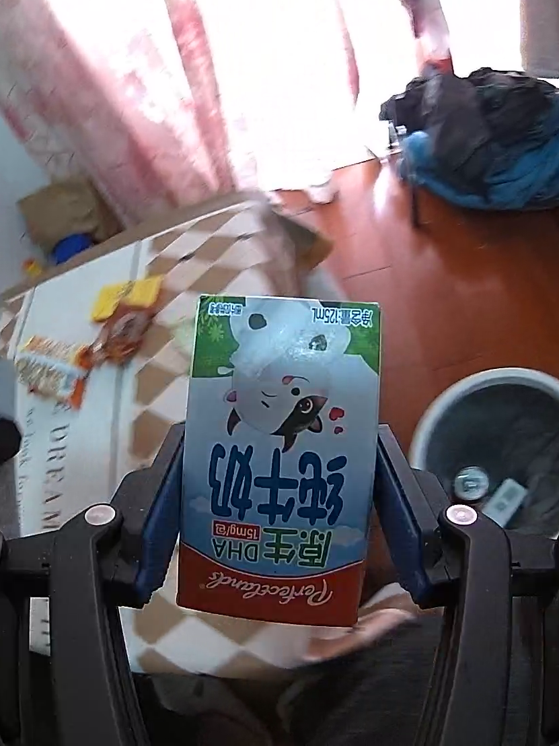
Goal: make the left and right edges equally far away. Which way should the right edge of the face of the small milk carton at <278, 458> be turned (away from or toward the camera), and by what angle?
Turn it away from the camera by 4°.

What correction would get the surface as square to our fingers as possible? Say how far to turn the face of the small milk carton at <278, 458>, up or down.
Turn it down by 26°.

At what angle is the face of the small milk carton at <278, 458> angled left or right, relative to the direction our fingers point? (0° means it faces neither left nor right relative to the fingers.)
Left by 5°.

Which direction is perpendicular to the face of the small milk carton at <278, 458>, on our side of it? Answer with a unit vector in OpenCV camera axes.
x=-0.07, y=-0.09, z=-0.99

